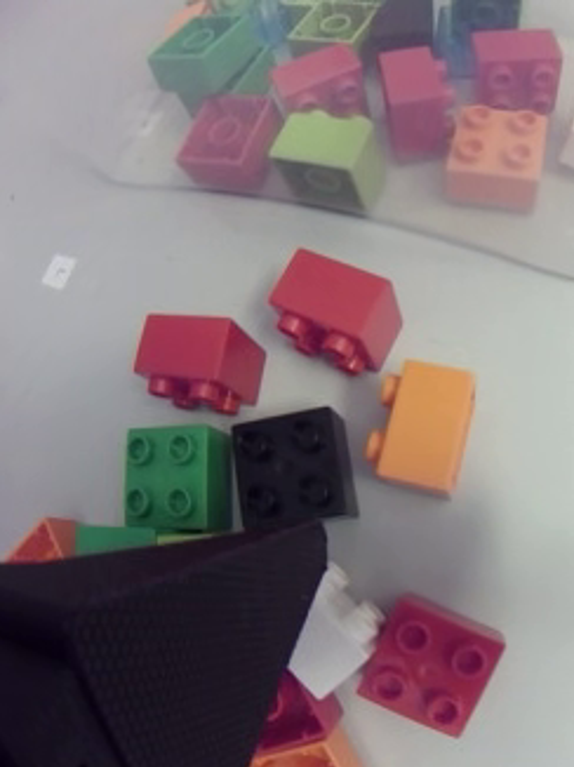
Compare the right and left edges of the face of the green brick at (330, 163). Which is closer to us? right
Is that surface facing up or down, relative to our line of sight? down
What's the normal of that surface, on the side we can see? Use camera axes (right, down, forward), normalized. (-0.32, 0.95, -0.04)
